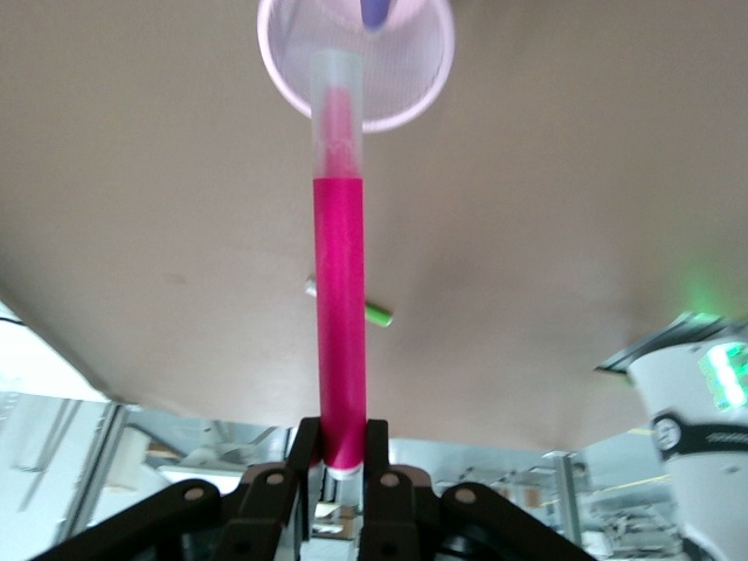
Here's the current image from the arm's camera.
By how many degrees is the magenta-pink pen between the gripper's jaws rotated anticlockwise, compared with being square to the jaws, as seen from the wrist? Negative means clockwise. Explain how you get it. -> Ends: lower <345, 478>; upper <333, 50>
Axis, upper to lower (right, down, forward): [0.02, 0.99, 0.16]
Fingers: [0.00, -0.11, 0.99]
Result: 0
